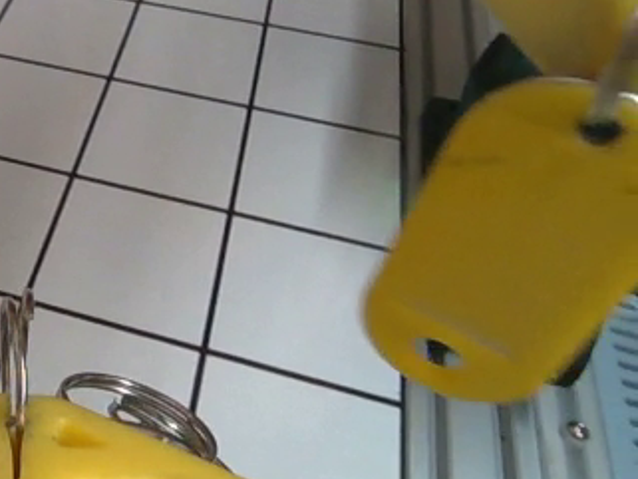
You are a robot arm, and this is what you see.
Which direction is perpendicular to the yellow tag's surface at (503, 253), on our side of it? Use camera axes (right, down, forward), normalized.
x=-0.52, y=0.37, z=-0.77
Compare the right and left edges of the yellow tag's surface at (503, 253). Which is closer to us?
Right
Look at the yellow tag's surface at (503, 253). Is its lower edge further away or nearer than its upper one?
Further away
